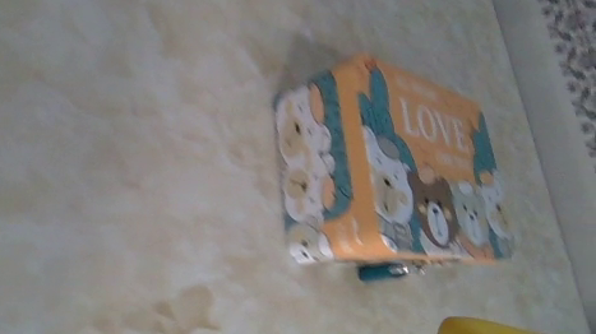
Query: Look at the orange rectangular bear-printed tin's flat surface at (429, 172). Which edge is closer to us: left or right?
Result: left
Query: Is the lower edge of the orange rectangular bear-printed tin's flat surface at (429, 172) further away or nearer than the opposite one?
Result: nearer
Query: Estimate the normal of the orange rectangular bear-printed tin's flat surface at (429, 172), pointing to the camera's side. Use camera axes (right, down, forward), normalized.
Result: [0.73, -0.26, -0.63]
